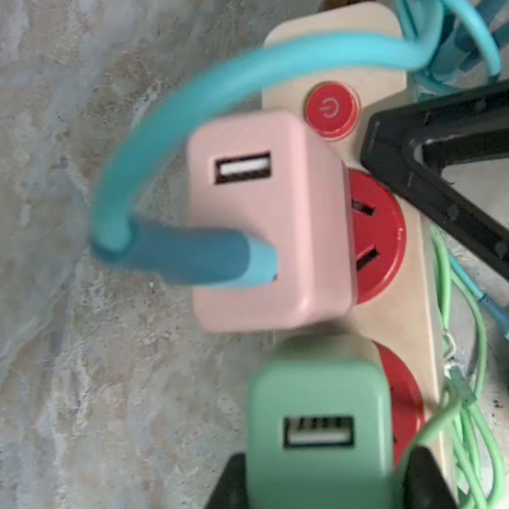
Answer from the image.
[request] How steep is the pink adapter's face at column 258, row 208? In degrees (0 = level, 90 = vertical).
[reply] 10°
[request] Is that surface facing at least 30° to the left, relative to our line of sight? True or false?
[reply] false
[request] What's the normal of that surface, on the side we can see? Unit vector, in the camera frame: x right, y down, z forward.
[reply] x=-0.29, y=-0.02, z=-0.96
